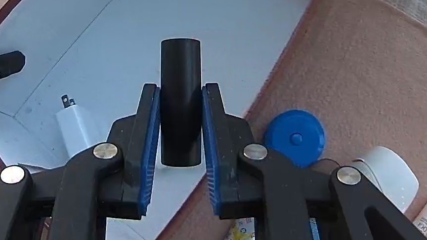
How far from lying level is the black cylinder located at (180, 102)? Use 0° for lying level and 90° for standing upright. 21°.
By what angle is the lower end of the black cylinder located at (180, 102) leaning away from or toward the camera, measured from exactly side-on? 5° away from the camera.
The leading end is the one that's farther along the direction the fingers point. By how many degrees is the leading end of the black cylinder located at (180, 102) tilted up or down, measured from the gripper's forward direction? 64° up.
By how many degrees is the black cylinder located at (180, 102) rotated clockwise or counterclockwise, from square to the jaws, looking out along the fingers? 2° counterclockwise.
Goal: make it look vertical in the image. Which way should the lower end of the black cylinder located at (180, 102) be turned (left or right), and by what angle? Turn it 2° left.
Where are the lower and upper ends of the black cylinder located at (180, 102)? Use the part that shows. (182, 167) and (178, 38)
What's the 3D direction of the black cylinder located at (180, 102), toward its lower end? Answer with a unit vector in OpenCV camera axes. x=0.03, y=0.99, z=0.15
